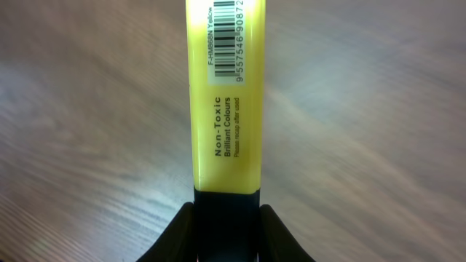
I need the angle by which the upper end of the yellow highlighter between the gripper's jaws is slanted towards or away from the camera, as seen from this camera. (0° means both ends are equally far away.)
Towards the camera by 12 degrees.
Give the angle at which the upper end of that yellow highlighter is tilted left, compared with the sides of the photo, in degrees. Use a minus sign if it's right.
0
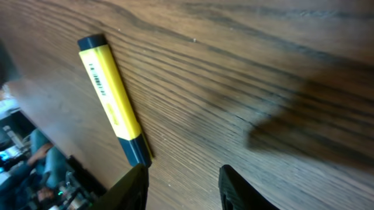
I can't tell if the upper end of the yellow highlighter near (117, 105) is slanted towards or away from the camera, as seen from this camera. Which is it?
Towards the camera.
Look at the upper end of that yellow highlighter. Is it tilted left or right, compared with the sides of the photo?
Left.
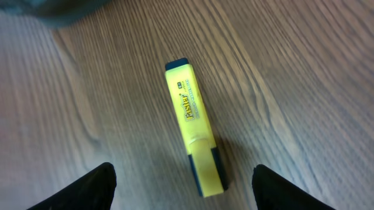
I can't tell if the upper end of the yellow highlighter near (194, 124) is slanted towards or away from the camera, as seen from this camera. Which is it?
Away from the camera.
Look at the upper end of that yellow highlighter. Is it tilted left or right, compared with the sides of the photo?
Left.
